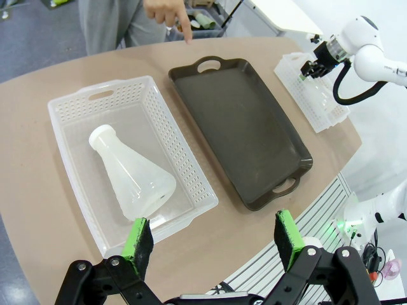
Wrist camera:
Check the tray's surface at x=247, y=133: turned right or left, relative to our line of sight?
Right.
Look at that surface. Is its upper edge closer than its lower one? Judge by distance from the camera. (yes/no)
No.
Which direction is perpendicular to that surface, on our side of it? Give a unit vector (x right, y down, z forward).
[0.37, -0.39, -0.84]
